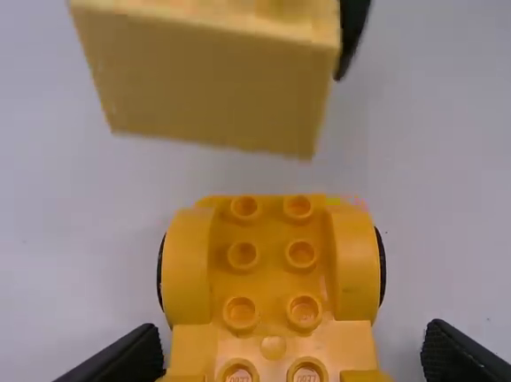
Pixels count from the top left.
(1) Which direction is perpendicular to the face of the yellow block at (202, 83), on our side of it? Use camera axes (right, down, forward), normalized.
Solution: [-0.10, 0.61, -0.78]
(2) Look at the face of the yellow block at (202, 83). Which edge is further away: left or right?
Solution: Left.
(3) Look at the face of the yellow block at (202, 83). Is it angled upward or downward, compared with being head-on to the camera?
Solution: Down.
